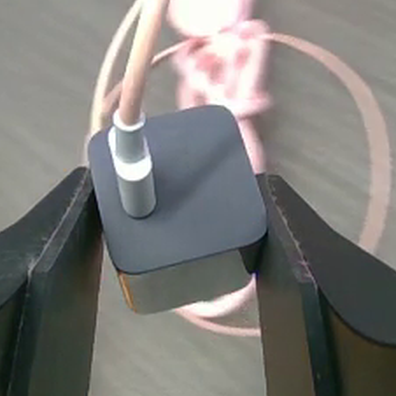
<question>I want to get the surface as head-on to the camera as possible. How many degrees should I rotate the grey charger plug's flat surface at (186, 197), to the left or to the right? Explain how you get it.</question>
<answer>Normal (right, down, forward): x=0.06, y=-0.47, z=-0.88
Result: Turn it to the left by 3 degrees.</answer>
